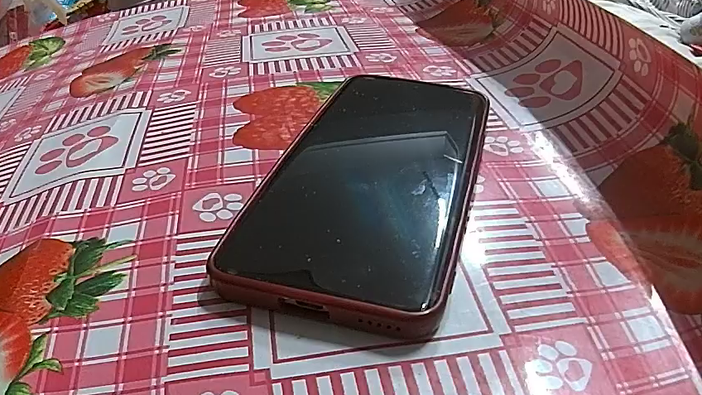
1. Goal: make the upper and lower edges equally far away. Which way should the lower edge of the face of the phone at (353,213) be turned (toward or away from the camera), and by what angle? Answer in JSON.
{"turn": "away", "degrees": 52}
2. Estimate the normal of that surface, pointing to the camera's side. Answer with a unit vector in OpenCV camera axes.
(0.00, -0.80, -0.60)
